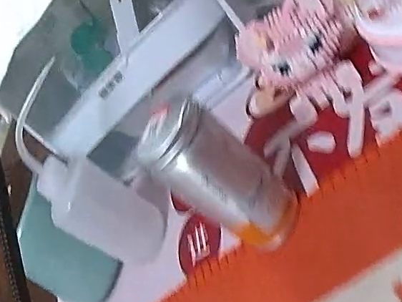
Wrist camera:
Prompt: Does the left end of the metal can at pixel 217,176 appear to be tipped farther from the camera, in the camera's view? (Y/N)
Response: N

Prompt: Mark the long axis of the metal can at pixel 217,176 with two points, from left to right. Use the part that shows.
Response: 153,112 and 286,235

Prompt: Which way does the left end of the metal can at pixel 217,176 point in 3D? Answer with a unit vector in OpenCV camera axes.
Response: [-0.70, -0.61, -0.37]

